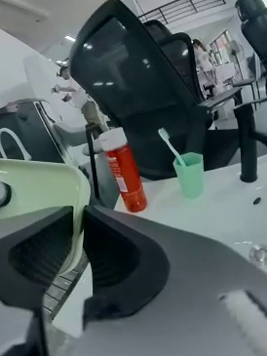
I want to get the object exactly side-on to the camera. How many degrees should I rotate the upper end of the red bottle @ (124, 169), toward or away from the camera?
turn it away from the camera by 28°
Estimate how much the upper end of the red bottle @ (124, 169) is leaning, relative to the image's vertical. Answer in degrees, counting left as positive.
20
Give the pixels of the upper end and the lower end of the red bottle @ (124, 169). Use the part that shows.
(109, 130) and (139, 211)
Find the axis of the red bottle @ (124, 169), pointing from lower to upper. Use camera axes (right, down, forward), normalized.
x=-0.29, y=-0.82, z=-0.49
